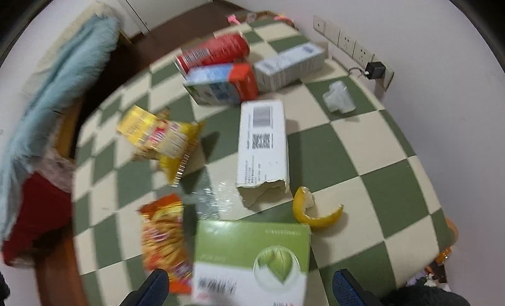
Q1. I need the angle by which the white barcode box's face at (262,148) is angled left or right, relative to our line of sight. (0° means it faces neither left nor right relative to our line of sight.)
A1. 9° left

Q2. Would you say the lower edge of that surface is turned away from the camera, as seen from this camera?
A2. no

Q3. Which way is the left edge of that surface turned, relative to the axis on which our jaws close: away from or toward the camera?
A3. away

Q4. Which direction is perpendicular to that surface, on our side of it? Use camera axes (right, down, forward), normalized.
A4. [-0.18, -0.46, -0.87]

